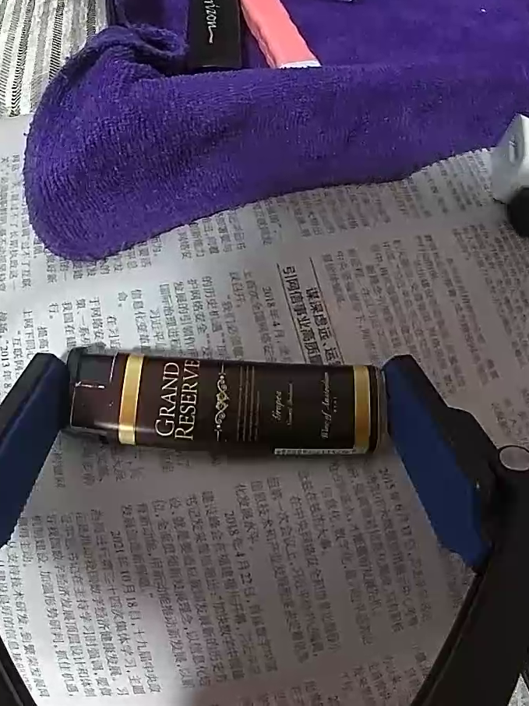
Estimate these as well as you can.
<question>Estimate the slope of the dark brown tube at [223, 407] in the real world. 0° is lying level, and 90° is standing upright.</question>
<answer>1 degree</answer>
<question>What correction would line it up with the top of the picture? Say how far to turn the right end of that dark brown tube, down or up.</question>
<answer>turn it 5 degrees up</answer>
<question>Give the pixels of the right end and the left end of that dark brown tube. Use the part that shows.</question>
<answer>[383, 415] and [64, 386]</answer>
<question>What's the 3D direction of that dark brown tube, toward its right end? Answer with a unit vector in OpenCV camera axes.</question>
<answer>x=0.99, y=0.08, z=0.07</answer>
